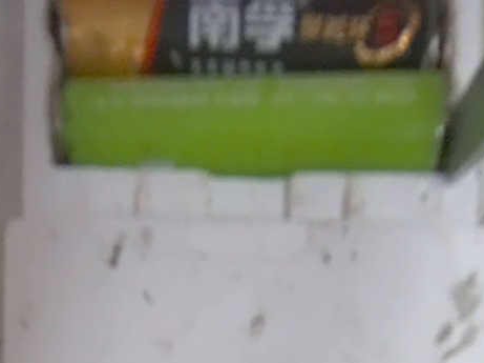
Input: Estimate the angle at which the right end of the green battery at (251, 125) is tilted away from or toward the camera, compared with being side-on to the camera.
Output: toward the camera by 1 deg
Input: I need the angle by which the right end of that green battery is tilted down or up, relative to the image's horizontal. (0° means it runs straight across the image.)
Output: up by 1 deg
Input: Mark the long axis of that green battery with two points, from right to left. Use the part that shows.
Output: (444, 122) and (59, 128)
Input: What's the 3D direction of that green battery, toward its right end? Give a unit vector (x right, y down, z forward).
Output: x=1.00, y=-0.01, z=-0.03
